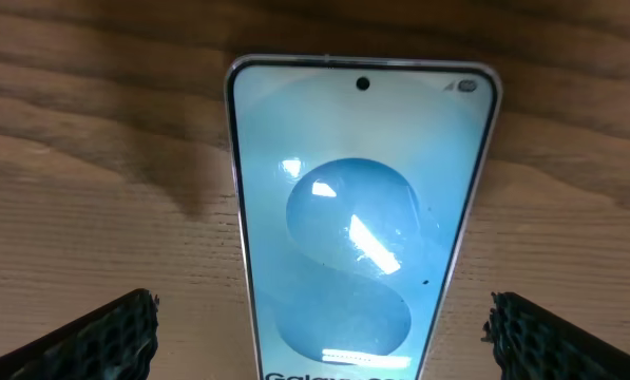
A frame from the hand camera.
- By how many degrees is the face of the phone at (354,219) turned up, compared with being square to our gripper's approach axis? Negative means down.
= -4
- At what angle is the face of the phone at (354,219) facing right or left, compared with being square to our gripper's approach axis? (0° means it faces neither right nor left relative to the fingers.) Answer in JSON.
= {"direction": "left", "degrees": 2}
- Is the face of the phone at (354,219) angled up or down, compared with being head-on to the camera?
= Down
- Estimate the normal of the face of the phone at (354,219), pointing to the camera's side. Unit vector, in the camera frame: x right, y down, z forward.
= x=-0.05, y=0.49, z=-0.87
